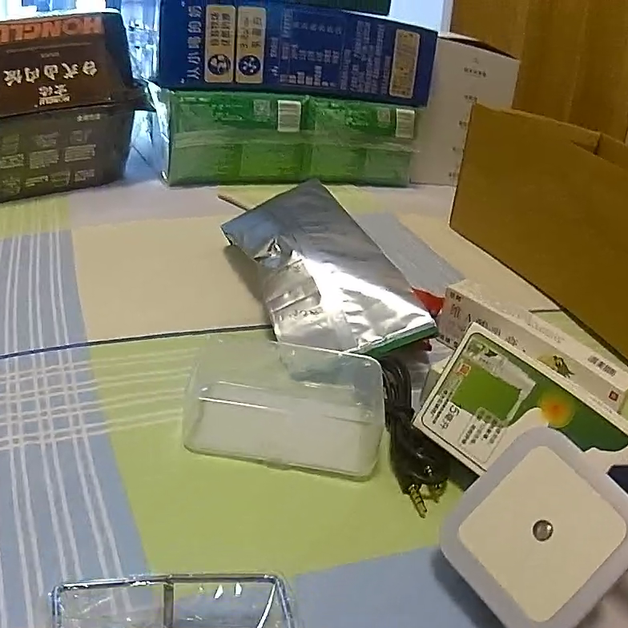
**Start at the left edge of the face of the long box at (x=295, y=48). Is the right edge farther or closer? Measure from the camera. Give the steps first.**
Normal (right, down, forward): x=0.40, y=0.49, z=-0.77
Result: Farther

